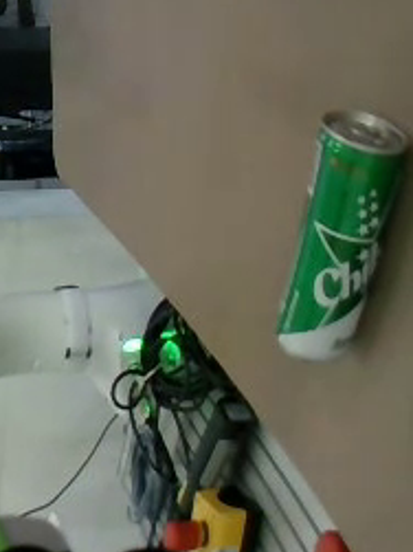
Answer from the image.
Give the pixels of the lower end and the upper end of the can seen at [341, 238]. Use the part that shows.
[304, 360] and [368, 113]
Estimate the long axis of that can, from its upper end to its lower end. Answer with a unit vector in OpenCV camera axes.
x=-0.21, y=0.88, z=0.43
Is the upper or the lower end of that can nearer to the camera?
Upper
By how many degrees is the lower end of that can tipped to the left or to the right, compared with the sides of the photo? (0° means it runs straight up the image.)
Left by 14 deg
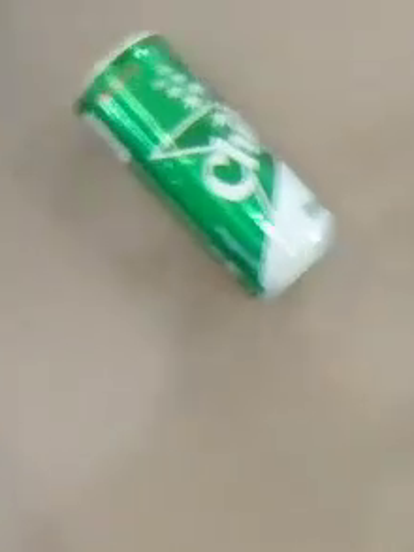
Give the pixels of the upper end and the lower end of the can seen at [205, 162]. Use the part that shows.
[108, 53] and [303, 273]
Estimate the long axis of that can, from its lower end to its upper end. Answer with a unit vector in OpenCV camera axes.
x=-0.69, y=-0.73, z=0.04
